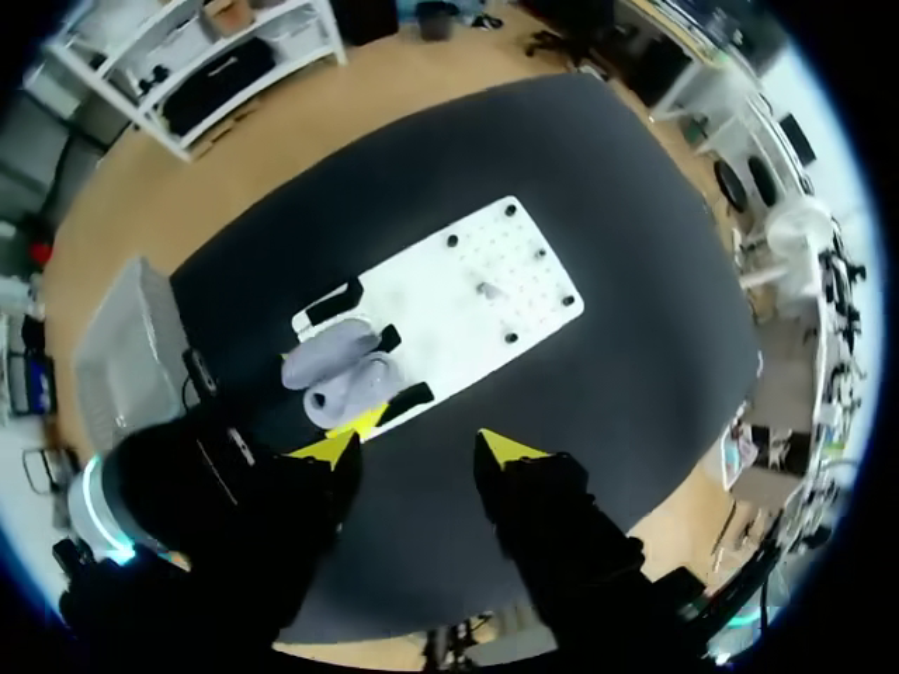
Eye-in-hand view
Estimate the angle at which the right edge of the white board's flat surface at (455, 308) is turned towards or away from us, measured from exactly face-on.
5 deg away
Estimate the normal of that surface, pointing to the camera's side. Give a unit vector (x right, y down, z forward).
x=0.06, y=-0.06, z=-1.00
